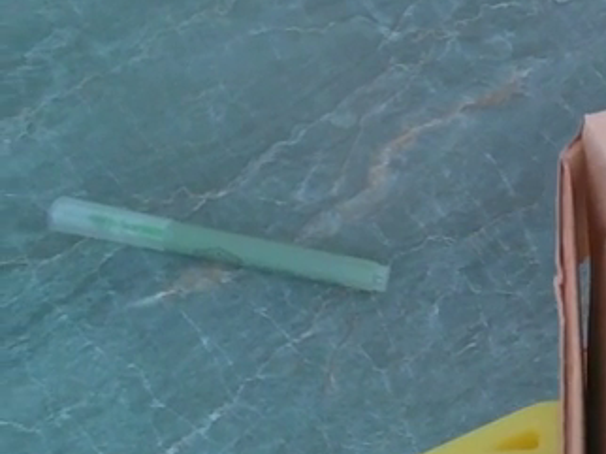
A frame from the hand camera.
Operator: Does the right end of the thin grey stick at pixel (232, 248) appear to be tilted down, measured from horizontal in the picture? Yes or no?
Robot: Yes
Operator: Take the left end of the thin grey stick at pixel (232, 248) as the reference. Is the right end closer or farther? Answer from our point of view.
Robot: Closer
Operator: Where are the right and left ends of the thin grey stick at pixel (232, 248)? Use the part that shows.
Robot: (388, 279) and (48, 211)
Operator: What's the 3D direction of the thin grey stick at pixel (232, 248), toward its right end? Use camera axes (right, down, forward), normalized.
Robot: x=0.96, y=0.22, z=-0.16
